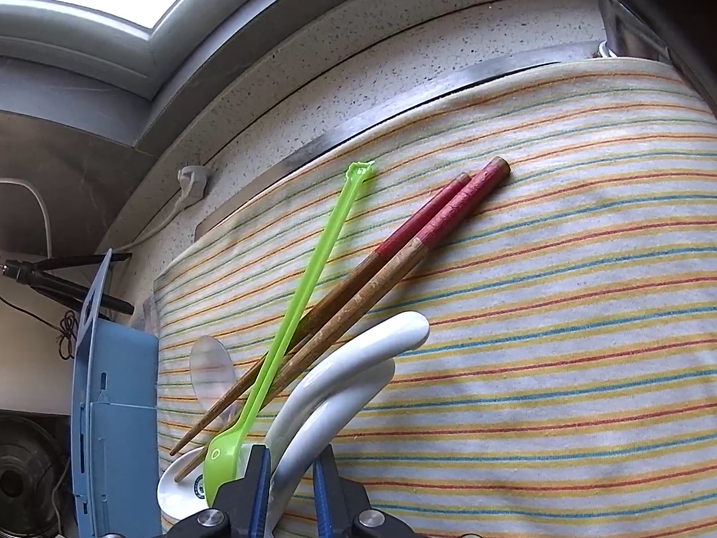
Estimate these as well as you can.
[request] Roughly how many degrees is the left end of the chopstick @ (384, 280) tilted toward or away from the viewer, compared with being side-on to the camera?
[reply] Away by 4°
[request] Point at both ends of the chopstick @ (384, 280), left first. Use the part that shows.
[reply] (259, 401) and (506, 162)
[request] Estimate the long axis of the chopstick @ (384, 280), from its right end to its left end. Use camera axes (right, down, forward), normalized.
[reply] (-0.70, 0.71, 0.09)
